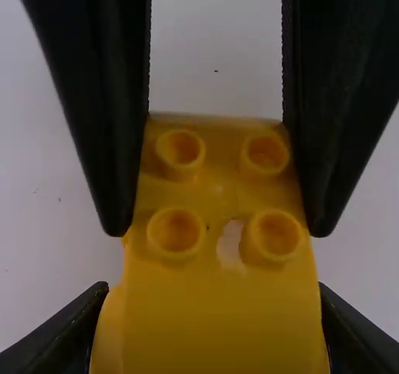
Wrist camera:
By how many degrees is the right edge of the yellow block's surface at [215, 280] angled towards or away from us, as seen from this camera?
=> 7 deg away from us
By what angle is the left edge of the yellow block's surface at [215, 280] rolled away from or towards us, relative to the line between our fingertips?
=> 5 deg towards us
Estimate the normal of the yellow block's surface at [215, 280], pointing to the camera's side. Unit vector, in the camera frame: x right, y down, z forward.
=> (0.07, -0.24, -0.97)
